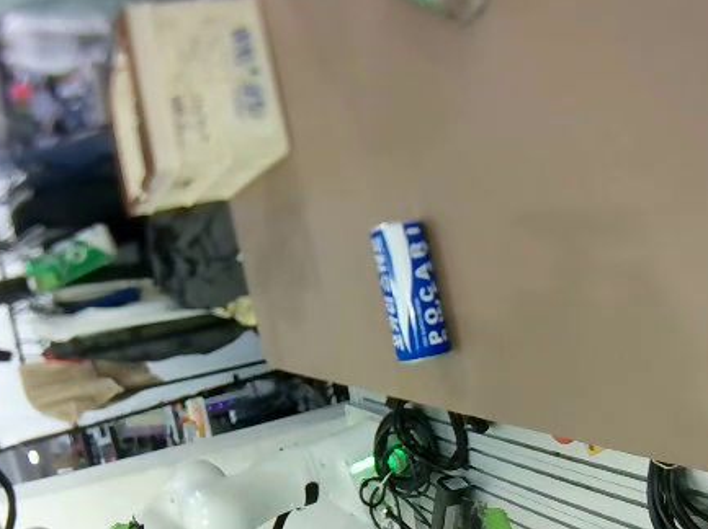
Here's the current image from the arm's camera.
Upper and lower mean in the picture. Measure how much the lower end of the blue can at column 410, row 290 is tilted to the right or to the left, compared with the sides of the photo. right by 12 degrees
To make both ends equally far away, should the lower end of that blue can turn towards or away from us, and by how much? 0 degrees
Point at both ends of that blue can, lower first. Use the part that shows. column 425, row 360 and column 395, row 221
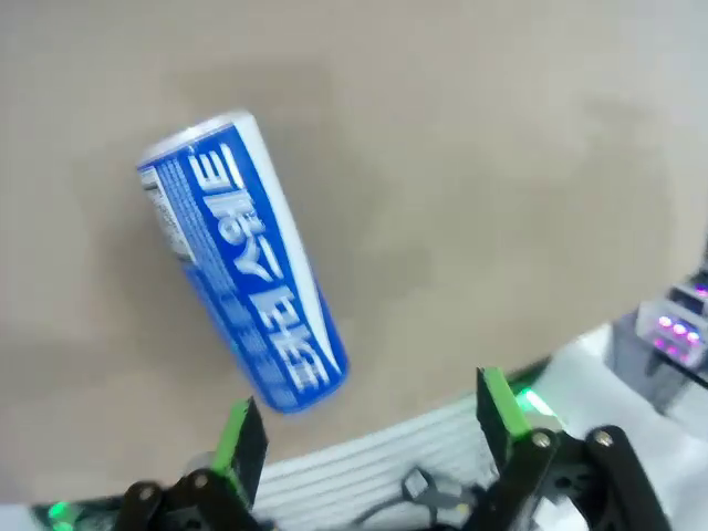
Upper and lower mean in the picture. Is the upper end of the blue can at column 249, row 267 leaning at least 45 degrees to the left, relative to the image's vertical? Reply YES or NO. NO
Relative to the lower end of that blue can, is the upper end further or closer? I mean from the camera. closer
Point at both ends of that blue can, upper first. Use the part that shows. column 188, row 128 and column 318, row 401
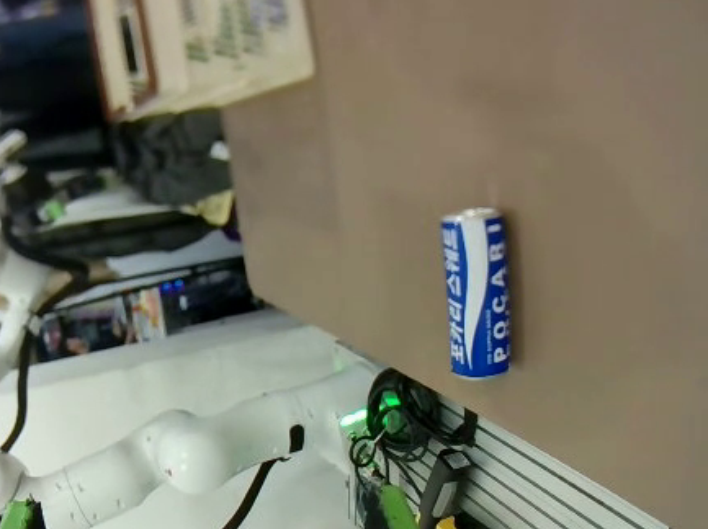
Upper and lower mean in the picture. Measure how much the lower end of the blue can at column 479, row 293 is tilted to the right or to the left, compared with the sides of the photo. right by 3 degrees
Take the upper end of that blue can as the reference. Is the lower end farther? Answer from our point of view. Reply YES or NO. YES
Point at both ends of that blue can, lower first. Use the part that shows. column 481, row 378 and column 472, row 209
